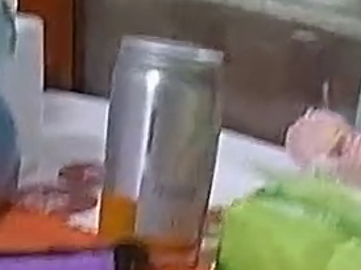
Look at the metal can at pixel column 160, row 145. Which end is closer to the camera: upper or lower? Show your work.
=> Ends: lower column 149, row 253; upper column 169, row 39
Axis, upper to lower (right, down, forward): [-0.14, 0.98, 0.13]
Result: The upper end
